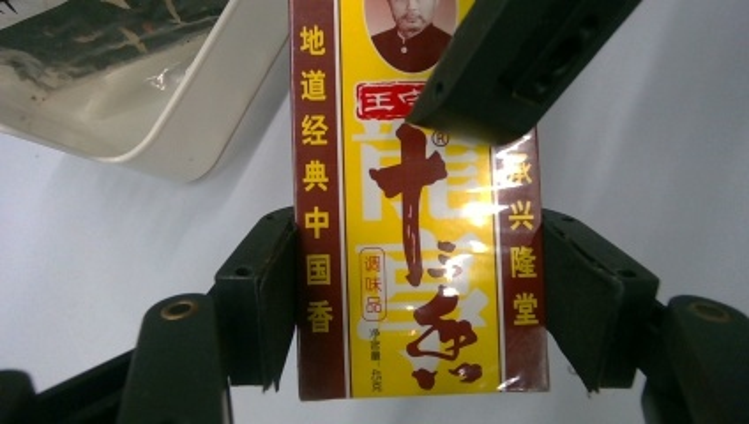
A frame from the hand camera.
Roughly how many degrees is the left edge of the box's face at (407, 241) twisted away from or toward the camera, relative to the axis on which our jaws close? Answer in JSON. {"direction": "away", "degrees": 2}
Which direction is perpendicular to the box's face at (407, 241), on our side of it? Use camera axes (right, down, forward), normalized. (-0.04, -0.02, -1.00)
